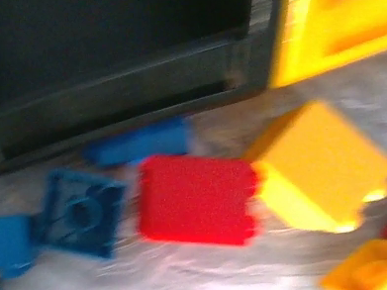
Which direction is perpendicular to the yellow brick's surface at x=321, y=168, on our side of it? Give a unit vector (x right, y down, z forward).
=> (0.23, -0.16, -0.96)
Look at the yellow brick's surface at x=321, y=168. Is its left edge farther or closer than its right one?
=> Closer
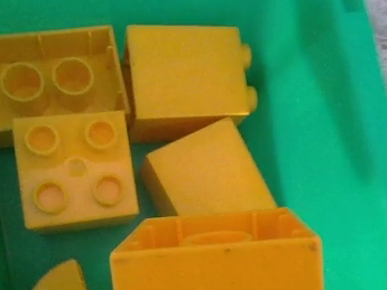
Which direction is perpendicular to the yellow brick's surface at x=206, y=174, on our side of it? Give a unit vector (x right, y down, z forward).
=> (0.20, -0.23, -0.95)
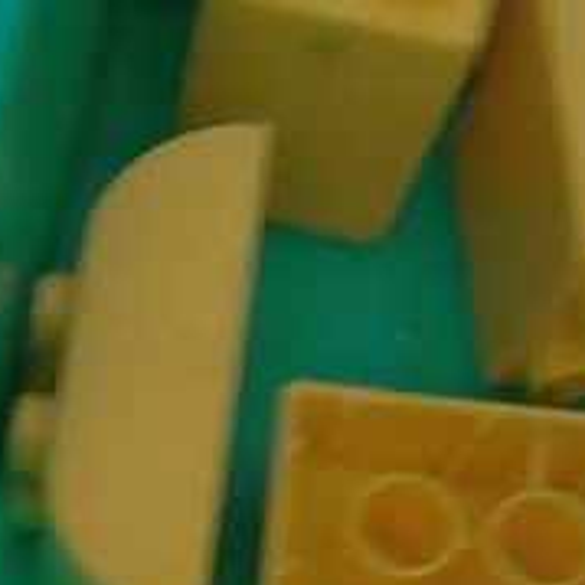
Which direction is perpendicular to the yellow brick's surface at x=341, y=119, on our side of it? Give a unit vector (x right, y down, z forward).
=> (-0.11, 0.81, -0.57)
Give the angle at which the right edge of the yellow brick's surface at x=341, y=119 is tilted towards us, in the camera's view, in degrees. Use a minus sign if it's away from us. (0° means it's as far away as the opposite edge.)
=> 8
